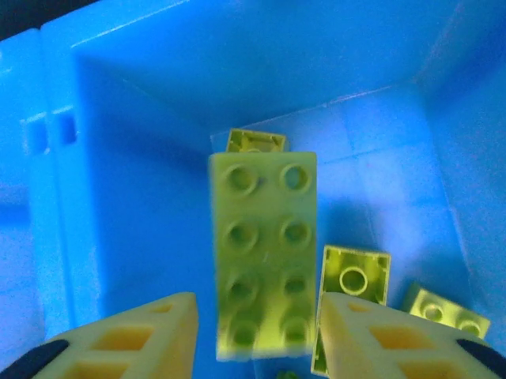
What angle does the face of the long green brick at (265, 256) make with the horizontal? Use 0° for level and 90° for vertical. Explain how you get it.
Normal (right, down, forward): x=0.06, y=0.04, z=-1.00
Up: x=-0.23, y=-0.09, z=-0.97
Result: 18 deg
